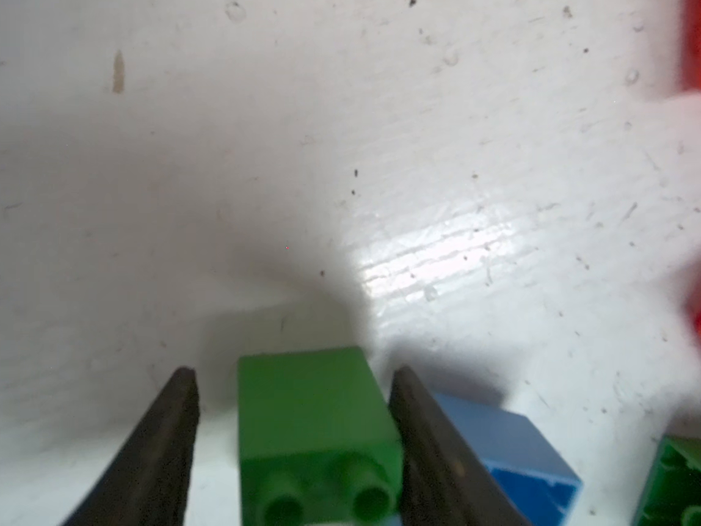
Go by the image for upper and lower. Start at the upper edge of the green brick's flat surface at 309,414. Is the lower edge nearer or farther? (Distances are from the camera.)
Nearer.

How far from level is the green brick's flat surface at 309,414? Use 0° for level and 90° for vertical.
86 deg.

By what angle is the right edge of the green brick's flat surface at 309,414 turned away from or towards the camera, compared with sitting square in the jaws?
0 deg.

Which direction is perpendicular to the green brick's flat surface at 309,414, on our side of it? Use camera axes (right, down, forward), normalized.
[0.03, -0.94, -0.34]

